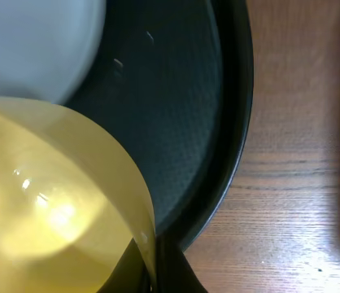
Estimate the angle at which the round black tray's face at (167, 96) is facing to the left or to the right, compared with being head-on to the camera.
8 deg to the left

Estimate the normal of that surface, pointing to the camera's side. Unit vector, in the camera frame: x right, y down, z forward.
x=-0.13, y=0.22, z=-0.97

